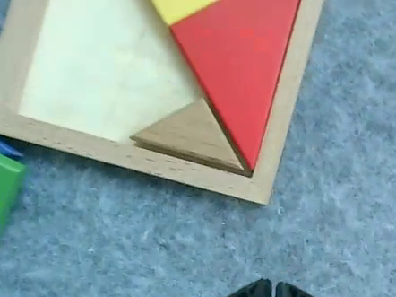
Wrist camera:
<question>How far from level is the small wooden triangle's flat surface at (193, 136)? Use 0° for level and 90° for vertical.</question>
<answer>1 deg.</answer>
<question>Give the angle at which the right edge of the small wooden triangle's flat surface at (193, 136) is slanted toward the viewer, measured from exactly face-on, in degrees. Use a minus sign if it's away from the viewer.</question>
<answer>8</answer>
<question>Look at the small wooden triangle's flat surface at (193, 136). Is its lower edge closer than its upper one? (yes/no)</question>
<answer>Yes.</answer>
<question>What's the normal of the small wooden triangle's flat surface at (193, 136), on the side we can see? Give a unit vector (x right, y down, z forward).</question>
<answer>[-0.12, -0.18, -0.98]</answer>
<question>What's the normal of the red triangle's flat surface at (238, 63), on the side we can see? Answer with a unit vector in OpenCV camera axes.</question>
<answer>[-0.14, -0.15, -0.98]</answer>
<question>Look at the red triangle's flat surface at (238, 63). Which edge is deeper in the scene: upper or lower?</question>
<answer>Upper.</answer>
